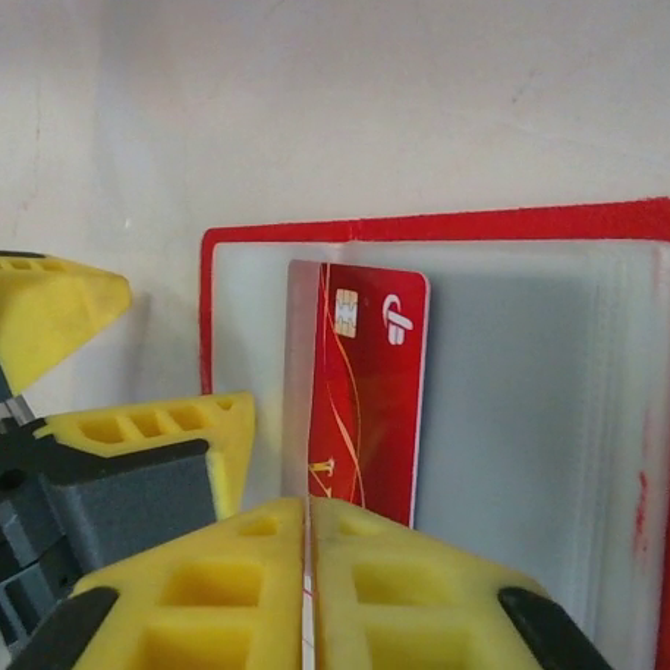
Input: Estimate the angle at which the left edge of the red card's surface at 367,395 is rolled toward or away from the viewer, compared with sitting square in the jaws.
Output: away by 52 deg
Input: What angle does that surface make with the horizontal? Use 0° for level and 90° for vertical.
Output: 2 deg
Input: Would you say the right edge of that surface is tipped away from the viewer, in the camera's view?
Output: no
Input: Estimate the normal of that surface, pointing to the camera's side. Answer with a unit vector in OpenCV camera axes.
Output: x=-0.76, y=0.02, z=-0.65
